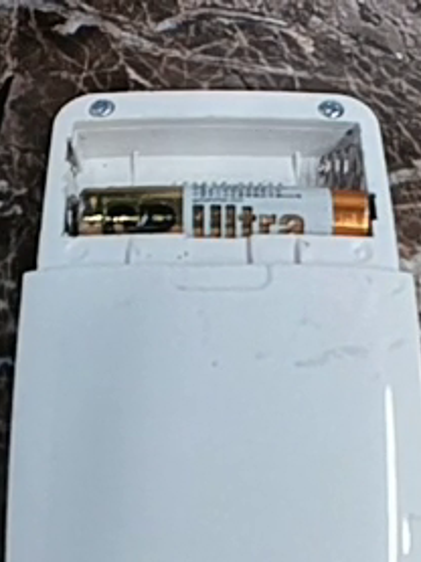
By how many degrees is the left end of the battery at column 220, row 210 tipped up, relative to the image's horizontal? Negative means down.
0
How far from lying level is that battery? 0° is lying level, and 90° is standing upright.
5 degrees
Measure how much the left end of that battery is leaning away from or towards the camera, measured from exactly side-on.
away from the camera by 3 degrees
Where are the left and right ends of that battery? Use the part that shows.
column 69, row 215 and column 372, row 214
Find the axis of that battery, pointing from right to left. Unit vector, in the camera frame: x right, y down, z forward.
[-1.00, 0.00, 0.06]
